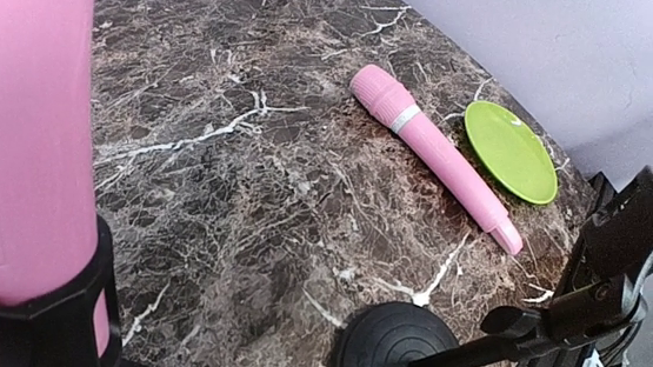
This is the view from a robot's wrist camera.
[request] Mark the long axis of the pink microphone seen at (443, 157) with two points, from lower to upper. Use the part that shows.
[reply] (518, 252) and (358, 71)
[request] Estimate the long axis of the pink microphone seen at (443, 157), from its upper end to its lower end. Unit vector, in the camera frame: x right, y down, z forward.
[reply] x=0.67, y=0.73, z=-0.14
